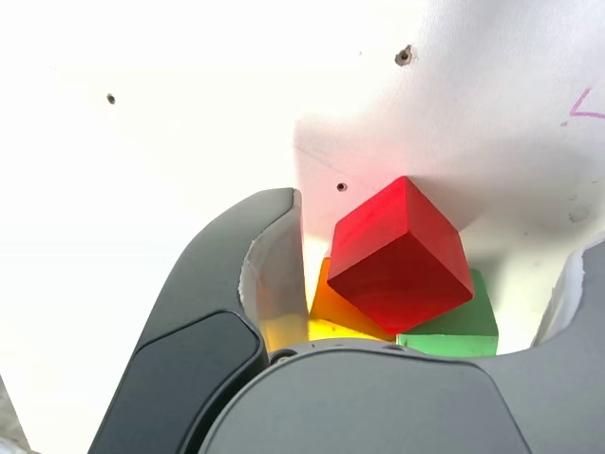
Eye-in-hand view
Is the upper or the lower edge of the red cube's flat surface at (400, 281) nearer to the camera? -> Upper.
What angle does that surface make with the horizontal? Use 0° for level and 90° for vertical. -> 2°.
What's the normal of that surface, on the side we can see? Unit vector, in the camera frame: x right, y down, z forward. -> (-0.19, 0.56, -0.81)
